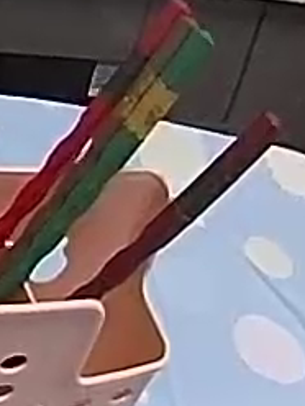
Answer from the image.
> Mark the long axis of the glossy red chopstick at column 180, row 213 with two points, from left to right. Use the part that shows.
column 78, row 303 and column 277, row 119
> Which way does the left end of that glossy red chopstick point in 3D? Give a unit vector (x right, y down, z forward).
[-0.72, 0.62, 0.29]
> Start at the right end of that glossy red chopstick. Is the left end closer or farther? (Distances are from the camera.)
farther
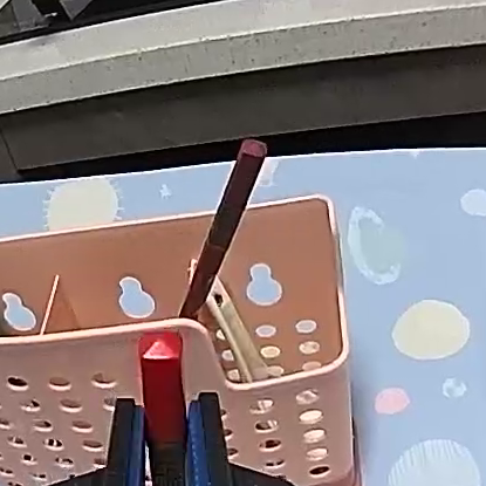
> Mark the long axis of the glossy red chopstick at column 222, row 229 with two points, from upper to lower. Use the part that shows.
column 257, row 140 and column 186, row 318
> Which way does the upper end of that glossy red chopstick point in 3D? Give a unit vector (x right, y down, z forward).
[0.30, -0.68, -0.67]
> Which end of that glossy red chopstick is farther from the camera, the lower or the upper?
lower
